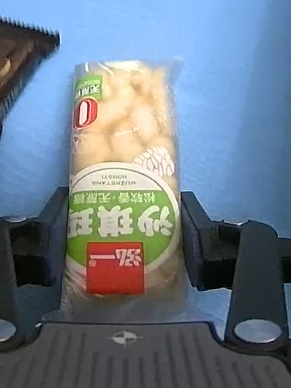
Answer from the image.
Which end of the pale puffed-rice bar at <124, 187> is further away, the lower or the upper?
Upper.
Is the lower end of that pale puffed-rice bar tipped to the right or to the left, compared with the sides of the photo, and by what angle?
Right by 3°.
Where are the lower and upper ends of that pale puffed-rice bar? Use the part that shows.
<130, 314> and <118, 60>
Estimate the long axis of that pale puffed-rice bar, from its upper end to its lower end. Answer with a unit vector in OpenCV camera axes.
[0.07, 0.91, -0.41]
